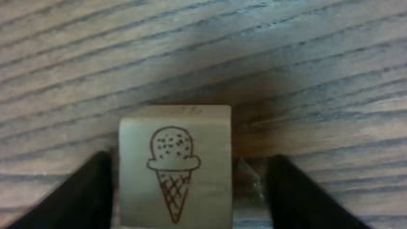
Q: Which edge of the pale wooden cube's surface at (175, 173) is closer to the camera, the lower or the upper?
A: upper
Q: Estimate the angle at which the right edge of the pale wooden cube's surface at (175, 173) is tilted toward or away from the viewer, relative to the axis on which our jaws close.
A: toward by 2°
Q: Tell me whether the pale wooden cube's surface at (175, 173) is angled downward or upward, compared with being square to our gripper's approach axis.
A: up
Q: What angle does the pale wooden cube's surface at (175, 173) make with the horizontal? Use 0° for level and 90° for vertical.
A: 5°
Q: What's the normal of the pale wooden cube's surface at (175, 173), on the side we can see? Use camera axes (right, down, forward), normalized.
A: x=-0.02, y=0.10, z=-0.99
